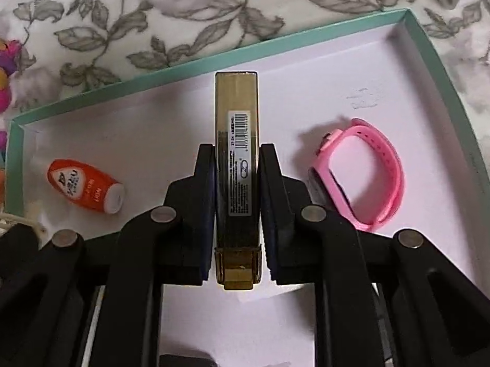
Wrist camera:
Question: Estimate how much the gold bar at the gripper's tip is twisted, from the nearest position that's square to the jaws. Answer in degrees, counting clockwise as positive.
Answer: -1

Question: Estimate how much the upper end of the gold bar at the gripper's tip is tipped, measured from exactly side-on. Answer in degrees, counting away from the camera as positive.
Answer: -3

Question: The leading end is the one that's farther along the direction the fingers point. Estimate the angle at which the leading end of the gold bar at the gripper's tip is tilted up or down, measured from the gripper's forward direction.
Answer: 58 degrees up

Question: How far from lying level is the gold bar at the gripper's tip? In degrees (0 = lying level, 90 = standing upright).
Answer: 10 degrees

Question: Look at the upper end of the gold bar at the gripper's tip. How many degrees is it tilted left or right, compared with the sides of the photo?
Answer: 1 degree left

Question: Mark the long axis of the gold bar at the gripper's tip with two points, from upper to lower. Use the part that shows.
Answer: (236, 71) and (239, 289)

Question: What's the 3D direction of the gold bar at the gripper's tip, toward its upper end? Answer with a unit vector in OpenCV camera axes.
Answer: [-0.02, -1.00, -0.06]

